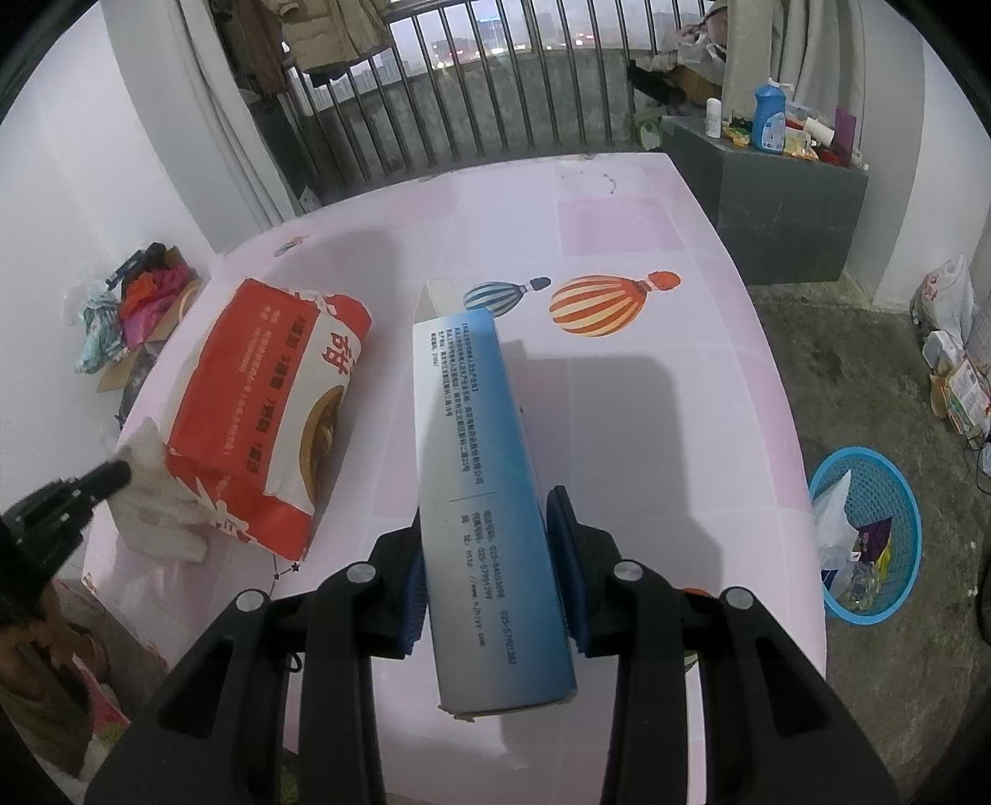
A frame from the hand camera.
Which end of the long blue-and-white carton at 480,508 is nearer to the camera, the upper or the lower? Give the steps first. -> Ends: upper 450,301; lower 515,712
Axis, lower to upper (right, down, forward): [-0.16, -0.76, 0.63]
Result: lower
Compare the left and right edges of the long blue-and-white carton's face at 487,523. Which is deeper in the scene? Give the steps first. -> Normal (right, down, forward): [-0.16, -0.61, -0.78]
Result: left
